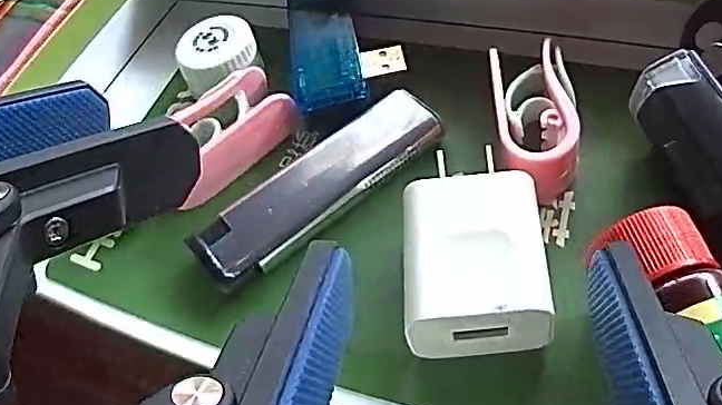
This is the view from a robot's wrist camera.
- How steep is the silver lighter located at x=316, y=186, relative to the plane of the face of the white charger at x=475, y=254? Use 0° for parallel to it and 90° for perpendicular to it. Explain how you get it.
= Ends: left x=205, y=268; right x=429, y=104
Axis, right to left (right, down, forward): x=-0.77, y=0.59, z=-0.23
Other normal: x=-0.17, y=-0.60, z=-0.78
Result: 2°
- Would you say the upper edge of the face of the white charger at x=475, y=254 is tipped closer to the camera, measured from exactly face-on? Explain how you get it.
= Normal (right, down, forward): x=-0.17, y=-0.60, z=-0.78
Result: no
